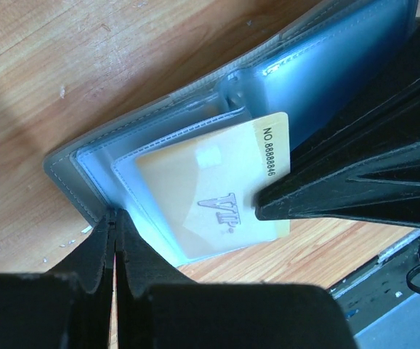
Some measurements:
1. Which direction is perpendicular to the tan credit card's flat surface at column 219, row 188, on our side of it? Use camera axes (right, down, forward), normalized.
(0.18, 0.65, -0.74)
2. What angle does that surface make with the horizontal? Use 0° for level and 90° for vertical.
24 deg
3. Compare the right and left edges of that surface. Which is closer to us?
left
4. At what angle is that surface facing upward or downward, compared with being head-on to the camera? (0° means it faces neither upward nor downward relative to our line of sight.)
down by 44 deg
